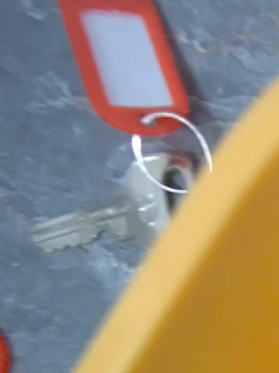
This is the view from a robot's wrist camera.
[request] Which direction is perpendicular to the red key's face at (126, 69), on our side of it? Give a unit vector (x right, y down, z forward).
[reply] [-0.15, -0.61, -0.78]
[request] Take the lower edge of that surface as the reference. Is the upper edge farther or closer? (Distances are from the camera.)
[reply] Farther.
